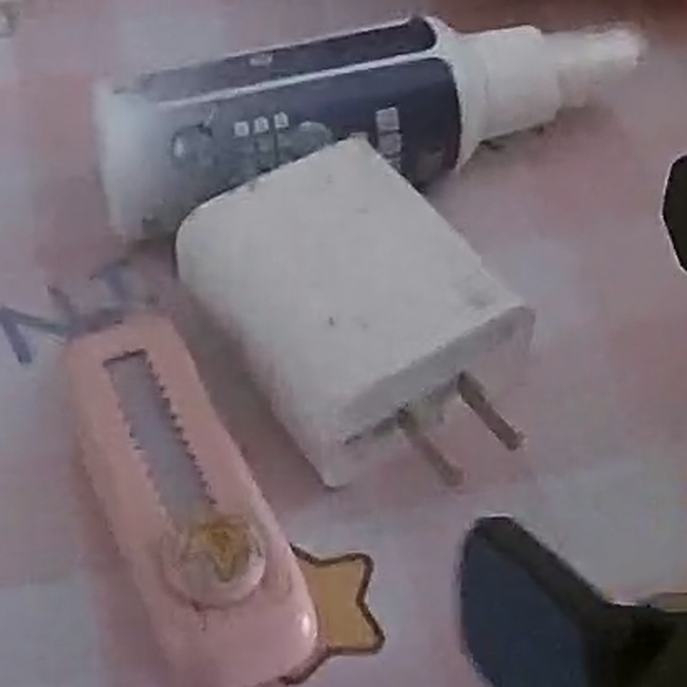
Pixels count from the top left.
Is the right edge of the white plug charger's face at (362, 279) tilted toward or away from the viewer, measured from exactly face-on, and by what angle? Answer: away from the viewer by 3 degrees
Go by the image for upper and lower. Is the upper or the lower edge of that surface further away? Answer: the upper edge
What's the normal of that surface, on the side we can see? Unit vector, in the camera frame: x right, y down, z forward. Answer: (0.04, -0.57, -0.82)
